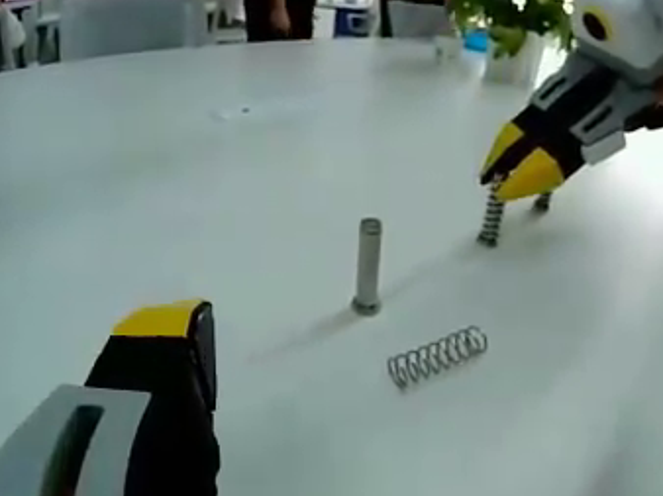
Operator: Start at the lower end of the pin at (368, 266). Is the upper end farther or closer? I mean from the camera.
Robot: closer
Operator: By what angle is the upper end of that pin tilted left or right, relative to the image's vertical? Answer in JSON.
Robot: {"direction": "right", "degrees": 4}
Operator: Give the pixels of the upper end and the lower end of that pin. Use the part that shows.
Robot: (371, 218) and (365, 315)
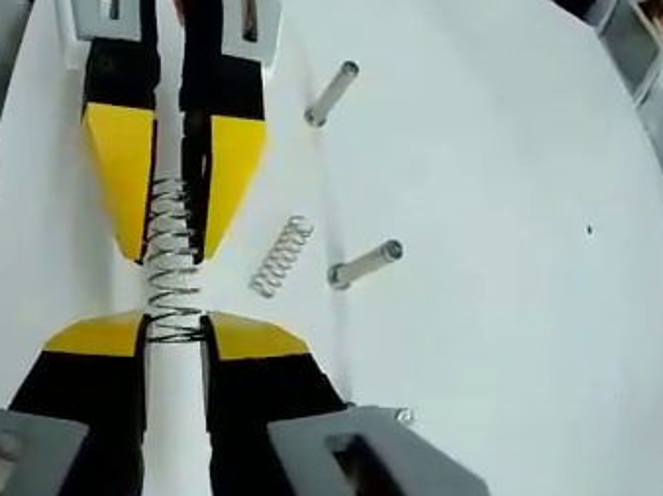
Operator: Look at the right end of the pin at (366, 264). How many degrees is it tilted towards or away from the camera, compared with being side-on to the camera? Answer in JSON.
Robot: {"direction": "towards", "degrees": 53}
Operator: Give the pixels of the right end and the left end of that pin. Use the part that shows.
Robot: (401, 245) and (330, 281)
